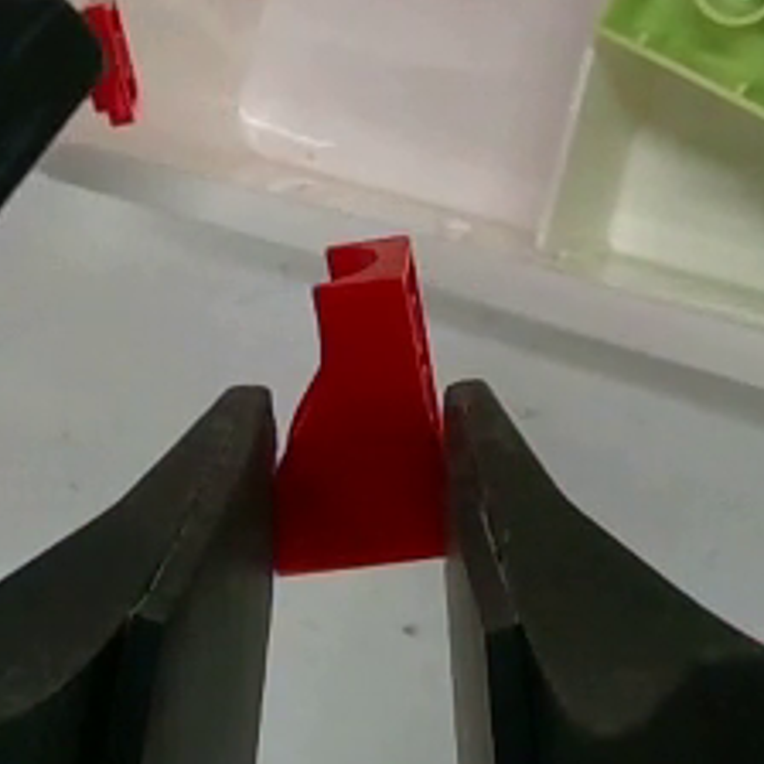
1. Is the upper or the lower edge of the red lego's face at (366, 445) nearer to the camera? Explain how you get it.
Normal (right, down, forward): x=-0.13, y=0.19, z=-0.97
Result: the upper edge
